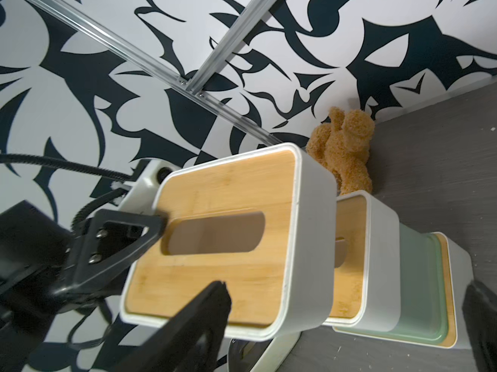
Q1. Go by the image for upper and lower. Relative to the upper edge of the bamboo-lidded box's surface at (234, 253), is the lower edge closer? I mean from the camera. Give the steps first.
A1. Normal (right, down, forward): (-0.73, -0.26, -0.64)
Result: Yes.

